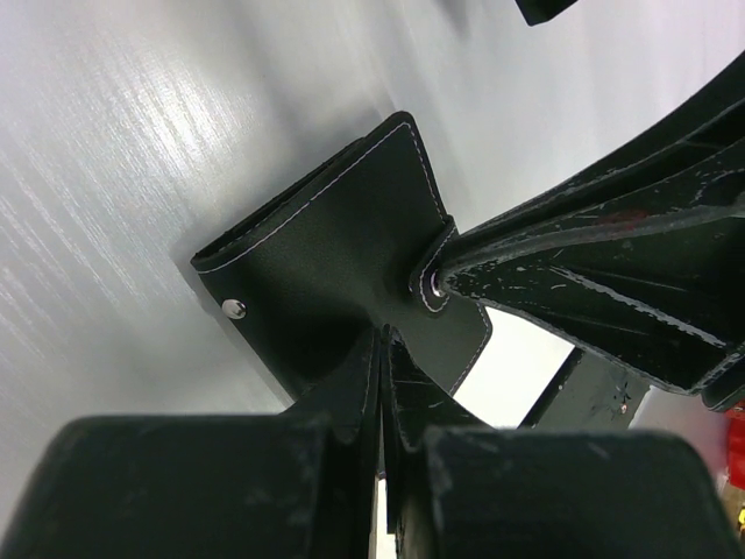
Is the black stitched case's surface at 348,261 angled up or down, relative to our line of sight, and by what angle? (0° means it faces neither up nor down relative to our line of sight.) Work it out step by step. Normal (right, down, forward): (0.60, 0.20, -0.77)
Result: Down by 12 degrees
